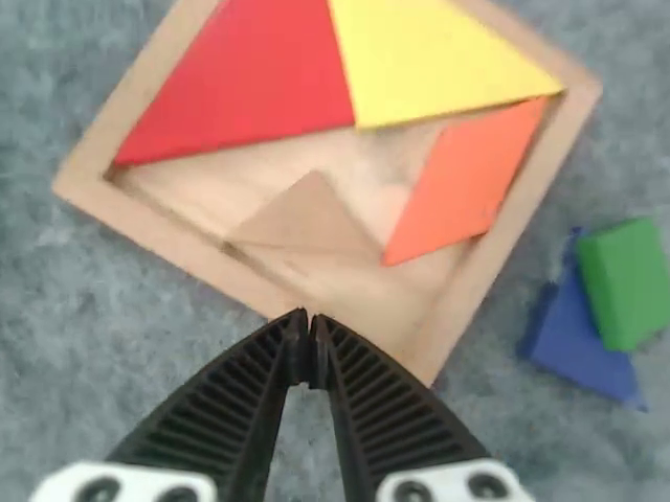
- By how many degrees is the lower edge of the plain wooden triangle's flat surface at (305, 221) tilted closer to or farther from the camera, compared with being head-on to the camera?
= closer by 3°
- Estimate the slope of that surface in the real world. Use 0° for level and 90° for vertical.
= 1°
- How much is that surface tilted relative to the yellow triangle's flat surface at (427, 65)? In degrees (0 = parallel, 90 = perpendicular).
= 1°
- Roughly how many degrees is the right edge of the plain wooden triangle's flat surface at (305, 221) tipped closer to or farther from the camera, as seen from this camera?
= farther by 5°
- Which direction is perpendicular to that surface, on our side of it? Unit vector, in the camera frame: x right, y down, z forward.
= x=0.15, y=0.00, z=-0.99
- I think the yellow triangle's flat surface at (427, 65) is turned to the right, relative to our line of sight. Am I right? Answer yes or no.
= yes
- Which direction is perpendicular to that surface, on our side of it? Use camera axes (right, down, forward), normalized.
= x=0.16, y=0.01, z=-0.99
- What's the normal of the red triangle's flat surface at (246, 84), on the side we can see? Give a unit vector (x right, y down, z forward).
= x=0.15, y=0.01, z=-0.99
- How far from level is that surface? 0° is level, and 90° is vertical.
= 1°
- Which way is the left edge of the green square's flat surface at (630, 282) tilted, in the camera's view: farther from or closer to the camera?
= closer
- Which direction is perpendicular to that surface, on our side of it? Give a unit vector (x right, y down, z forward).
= x=0.31, y=-0.04, z=-0.95
